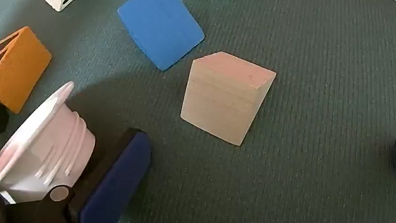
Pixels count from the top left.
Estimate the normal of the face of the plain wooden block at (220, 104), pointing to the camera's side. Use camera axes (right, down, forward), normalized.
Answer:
x=-0.50, y=0.32, z=-0.80
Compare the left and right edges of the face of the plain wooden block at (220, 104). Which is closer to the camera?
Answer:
The right edge.
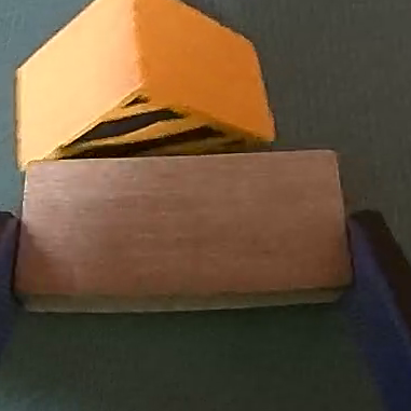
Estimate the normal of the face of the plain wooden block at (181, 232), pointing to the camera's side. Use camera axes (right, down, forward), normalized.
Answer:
x=0.00, y=-0.35, z=-0.94
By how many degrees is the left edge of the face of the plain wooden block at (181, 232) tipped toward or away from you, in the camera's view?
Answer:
Away from me by 2°.
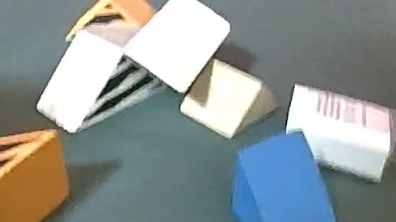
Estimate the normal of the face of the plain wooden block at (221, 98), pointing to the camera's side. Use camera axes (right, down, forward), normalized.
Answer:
x=-0.42, y=-0.27, z=-0.87
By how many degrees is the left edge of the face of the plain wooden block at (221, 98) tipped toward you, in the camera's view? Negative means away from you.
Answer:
-23
